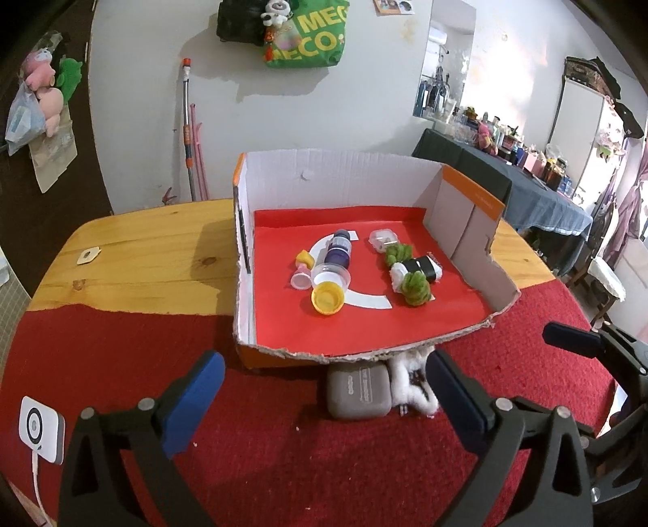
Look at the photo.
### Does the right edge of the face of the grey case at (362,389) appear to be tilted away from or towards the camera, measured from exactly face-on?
Away from the camera.

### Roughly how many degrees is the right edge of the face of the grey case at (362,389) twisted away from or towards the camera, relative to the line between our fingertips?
3° away from the camera.

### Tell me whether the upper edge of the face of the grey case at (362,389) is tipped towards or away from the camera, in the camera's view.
Away from the camera.

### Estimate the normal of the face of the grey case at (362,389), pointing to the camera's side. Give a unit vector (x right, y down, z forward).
[0.07, -0.73, -0.68]

